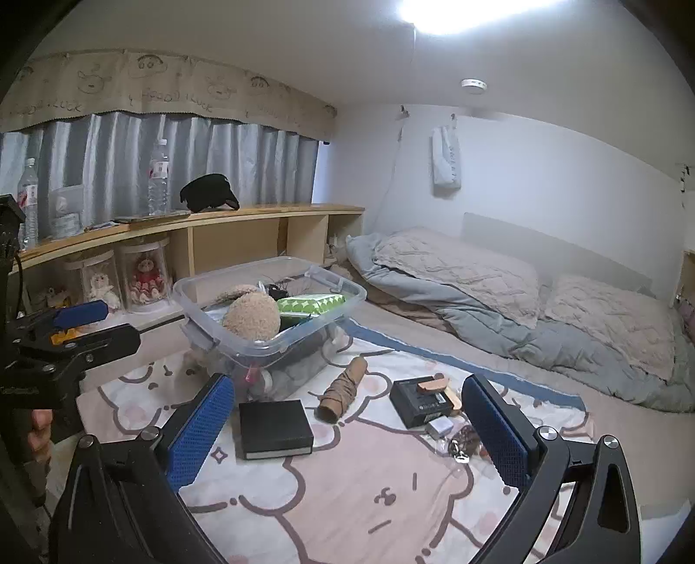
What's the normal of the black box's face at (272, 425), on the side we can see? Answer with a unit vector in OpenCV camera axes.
x=0.14, y=-0.95, z=-0.28
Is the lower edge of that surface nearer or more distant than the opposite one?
Nearer.
